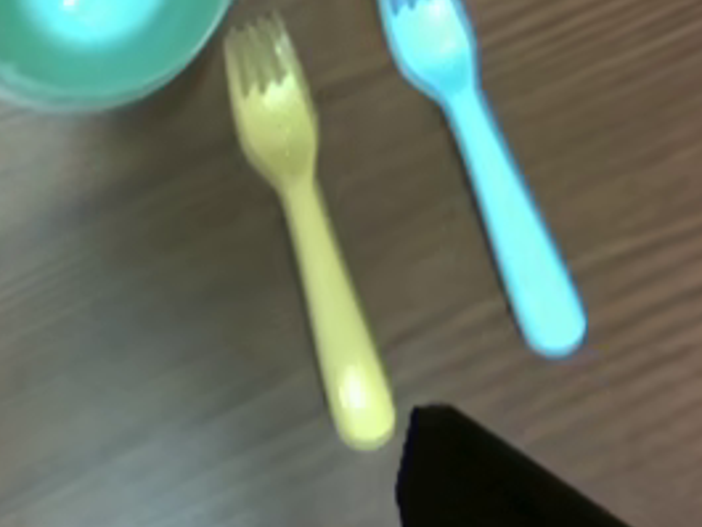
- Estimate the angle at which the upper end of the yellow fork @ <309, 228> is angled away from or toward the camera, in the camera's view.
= toward the camera by 16°
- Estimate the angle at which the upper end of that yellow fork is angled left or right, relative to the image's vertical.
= left by 17°
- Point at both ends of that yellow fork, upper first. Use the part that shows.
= <247, 24> and <375, 448>
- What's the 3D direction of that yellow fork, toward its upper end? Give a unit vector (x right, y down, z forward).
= (-0.25, -0.92, -0.31)
